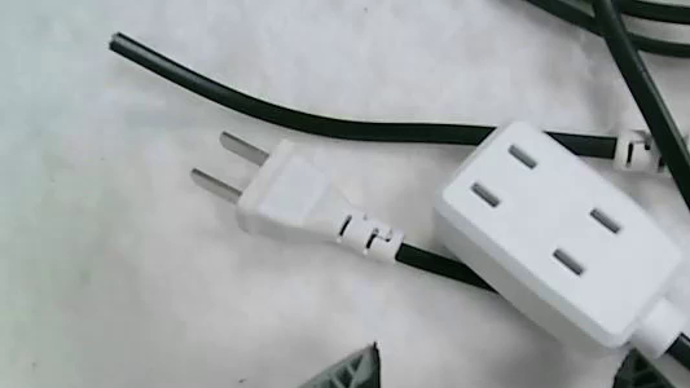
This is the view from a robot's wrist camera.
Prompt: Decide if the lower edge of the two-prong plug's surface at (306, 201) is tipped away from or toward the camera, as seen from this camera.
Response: Toward the camera

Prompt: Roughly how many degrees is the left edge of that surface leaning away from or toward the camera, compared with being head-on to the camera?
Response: Toward the camera by 1 deg

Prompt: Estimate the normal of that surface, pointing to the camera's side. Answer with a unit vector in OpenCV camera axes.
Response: x=0.08, y=-0.31, z=-0.95

